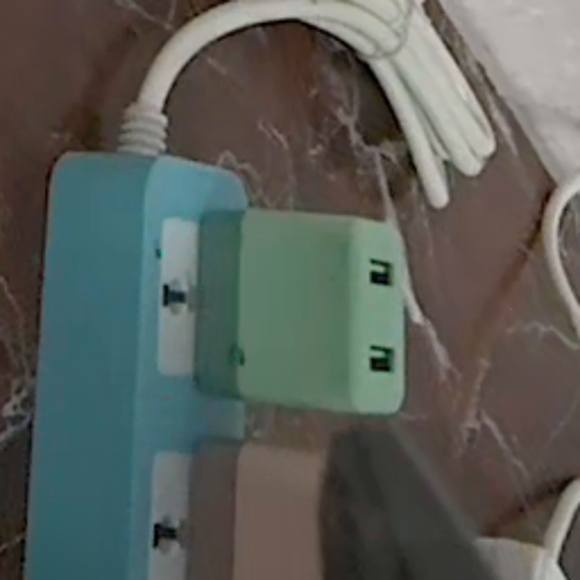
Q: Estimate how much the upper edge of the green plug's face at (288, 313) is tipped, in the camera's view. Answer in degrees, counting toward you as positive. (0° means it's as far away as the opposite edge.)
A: -2
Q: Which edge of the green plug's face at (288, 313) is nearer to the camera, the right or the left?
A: Right
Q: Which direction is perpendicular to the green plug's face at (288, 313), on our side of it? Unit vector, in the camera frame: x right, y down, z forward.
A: [-0.49, -0.04, -0.87]
